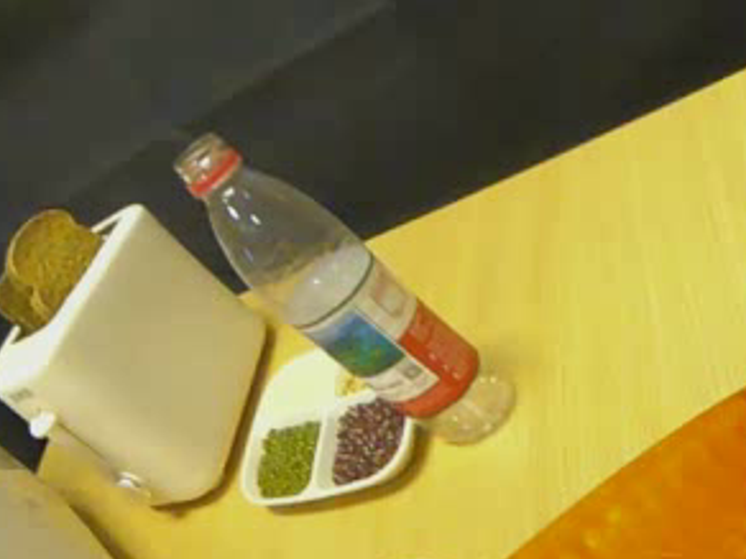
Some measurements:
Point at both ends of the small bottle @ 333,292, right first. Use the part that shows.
496,423 and 189,146
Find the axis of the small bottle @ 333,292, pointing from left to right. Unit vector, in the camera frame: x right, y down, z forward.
x=0.68, y=0.68, z=0.28
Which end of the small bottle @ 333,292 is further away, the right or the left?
Right.
